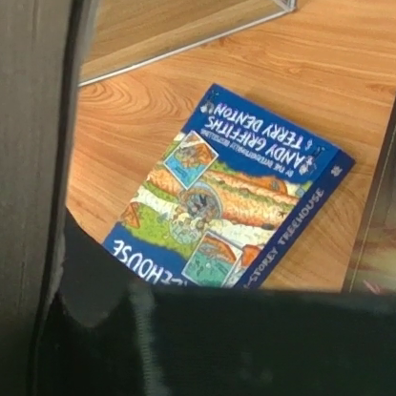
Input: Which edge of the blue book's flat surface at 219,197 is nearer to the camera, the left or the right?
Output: the right edge
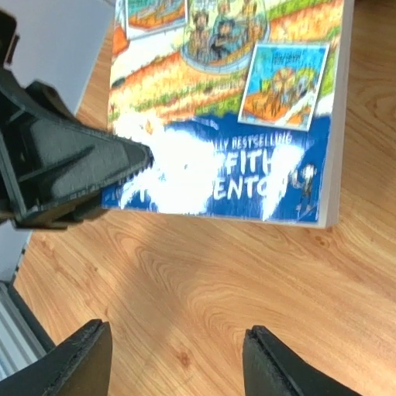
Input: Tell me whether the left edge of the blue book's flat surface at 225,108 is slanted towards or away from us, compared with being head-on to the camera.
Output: away from us
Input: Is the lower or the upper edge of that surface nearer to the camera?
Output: the lower edge
